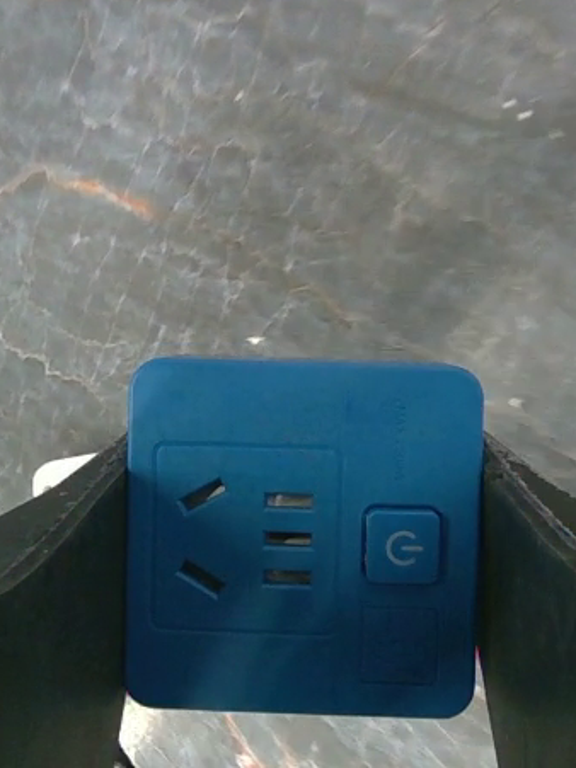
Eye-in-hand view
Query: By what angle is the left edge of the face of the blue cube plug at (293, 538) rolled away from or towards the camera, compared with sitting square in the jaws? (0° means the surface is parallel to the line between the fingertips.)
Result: 1° away from the camera.
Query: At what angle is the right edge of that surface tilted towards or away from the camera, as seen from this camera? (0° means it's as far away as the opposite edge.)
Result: 3° towards the camera.
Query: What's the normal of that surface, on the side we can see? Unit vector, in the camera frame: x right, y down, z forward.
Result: (-0.06, 0.06, -1.00)
